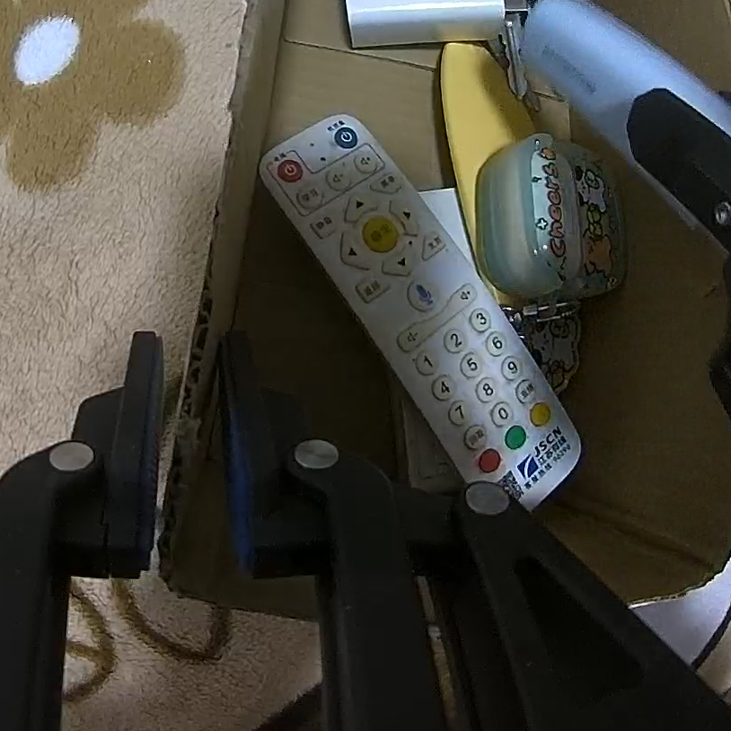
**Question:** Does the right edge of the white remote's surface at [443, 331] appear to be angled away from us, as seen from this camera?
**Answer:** Yes

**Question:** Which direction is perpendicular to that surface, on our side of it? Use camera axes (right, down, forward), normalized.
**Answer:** x=0.24, y=-0.08, z=-0.97

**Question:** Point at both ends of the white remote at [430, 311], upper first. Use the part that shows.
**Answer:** [298, 126] and [546, 502]

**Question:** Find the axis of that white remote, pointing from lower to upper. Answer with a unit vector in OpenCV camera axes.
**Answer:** x=-0.55, y=-0.83, z=-0.07

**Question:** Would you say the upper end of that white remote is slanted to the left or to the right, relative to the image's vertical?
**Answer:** Left

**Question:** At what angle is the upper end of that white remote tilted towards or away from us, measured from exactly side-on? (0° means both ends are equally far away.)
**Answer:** 4 deg towards

